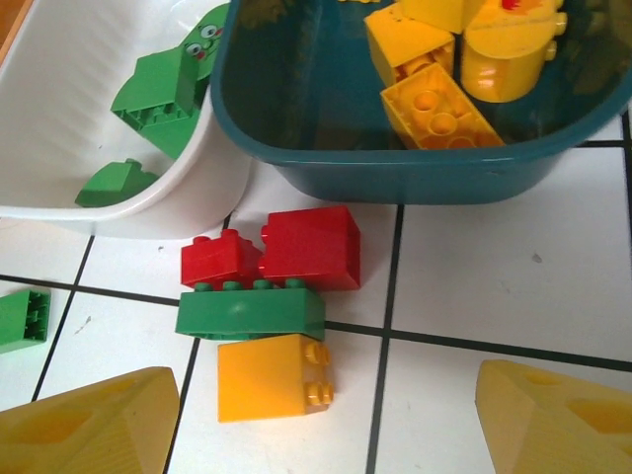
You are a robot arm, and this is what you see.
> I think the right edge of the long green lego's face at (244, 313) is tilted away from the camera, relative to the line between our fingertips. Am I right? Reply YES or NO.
NO
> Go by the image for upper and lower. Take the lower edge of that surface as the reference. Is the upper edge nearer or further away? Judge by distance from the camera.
Further away
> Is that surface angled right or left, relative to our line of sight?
Left
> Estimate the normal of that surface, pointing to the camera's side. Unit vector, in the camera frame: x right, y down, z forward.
x=-0.30, y=-0.35, z=-0.89
